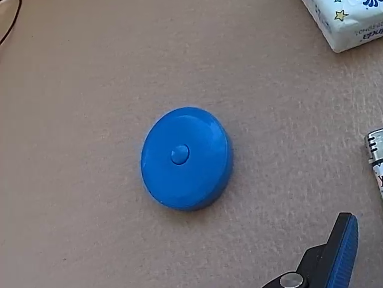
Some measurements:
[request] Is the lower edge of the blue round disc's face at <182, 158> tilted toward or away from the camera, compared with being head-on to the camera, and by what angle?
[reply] toward by 17°
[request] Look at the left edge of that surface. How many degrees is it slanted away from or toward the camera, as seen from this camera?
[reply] away by 23°
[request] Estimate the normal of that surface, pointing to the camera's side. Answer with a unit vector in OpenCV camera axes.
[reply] x=-0.35, y=-0.32, z=-0.88
